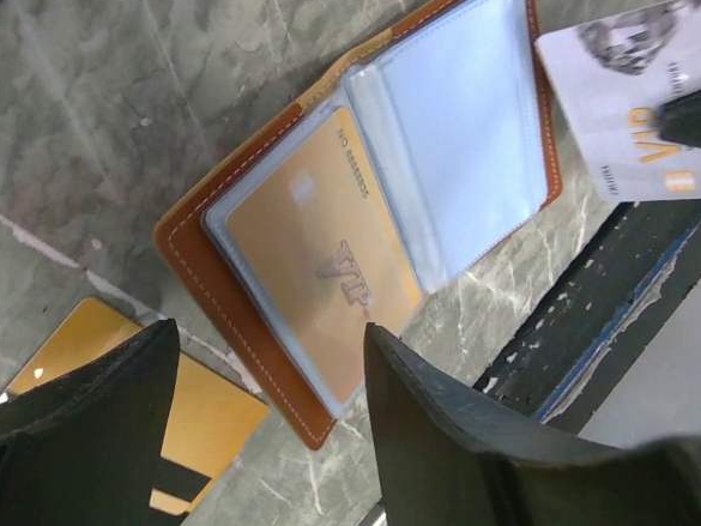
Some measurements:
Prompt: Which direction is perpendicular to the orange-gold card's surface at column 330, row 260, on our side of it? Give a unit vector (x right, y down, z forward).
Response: x=0.75, y=0.18, z=-0.64

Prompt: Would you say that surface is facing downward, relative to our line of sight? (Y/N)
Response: Y

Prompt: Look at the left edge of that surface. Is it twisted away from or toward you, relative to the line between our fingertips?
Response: toward me

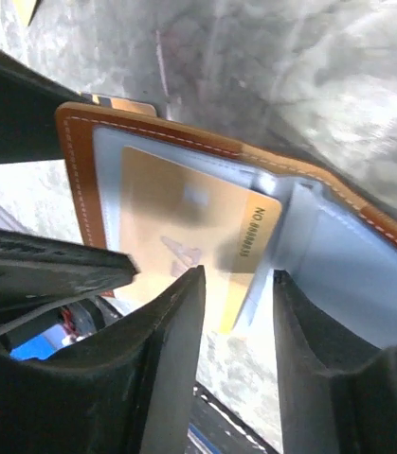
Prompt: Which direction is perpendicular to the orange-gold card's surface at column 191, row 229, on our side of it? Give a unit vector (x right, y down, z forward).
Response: x=-0.39, y=0.61, z=-0.69

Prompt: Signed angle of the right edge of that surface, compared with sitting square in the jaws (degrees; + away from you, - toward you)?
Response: -17

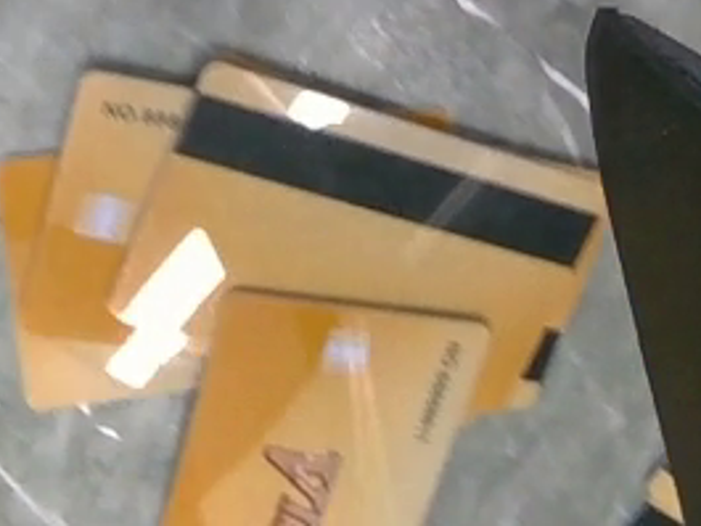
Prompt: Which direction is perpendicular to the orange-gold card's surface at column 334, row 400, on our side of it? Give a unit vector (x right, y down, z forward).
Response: x=0.18, y=0.57, z=-0.80

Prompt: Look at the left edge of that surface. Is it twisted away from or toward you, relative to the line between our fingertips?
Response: toward me

